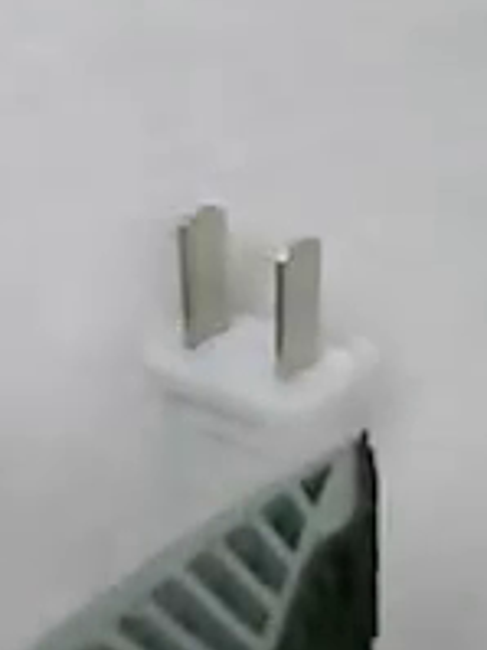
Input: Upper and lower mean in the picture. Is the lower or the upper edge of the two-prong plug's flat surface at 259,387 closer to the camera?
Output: The upper edge
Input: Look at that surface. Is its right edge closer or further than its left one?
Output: Closer
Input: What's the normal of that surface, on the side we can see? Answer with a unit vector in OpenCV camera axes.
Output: [-0.20, 0.31, -0.93]
